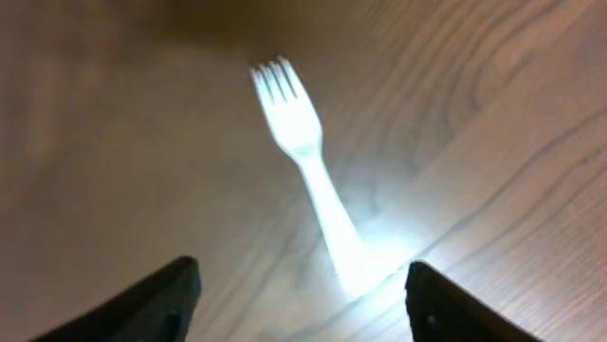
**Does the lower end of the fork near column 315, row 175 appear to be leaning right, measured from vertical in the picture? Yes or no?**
yes

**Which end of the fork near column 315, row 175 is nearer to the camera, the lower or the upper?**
upper

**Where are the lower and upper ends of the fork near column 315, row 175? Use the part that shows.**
column 363, row 292 and column 269, row 61

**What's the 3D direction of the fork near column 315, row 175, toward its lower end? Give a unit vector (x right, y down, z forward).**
(0.37, 0.88, 0.29)

